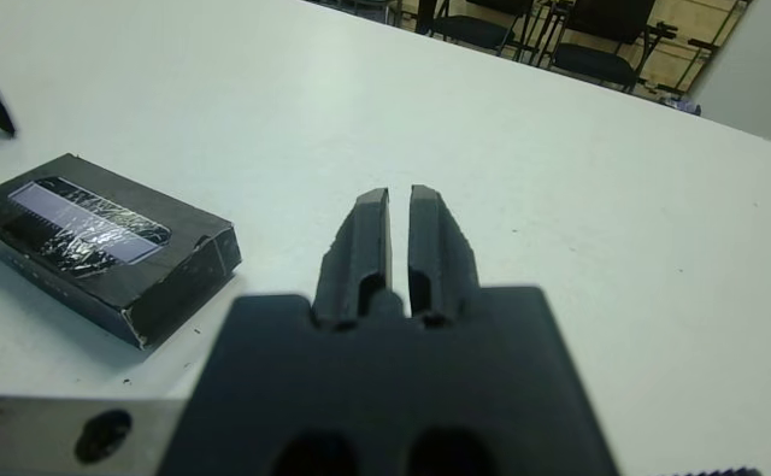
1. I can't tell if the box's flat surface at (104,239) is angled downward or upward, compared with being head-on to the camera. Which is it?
up
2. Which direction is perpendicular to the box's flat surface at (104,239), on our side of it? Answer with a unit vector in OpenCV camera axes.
x=0.09, y=-0.69, z=-0.71
